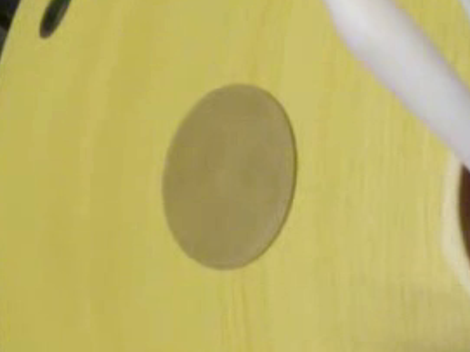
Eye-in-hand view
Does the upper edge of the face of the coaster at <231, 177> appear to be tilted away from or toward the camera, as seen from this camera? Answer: Away from the camera
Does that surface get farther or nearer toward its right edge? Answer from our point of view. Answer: Nearer
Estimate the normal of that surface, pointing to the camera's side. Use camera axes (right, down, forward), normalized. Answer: (-0.67, -0.23, -0.70)
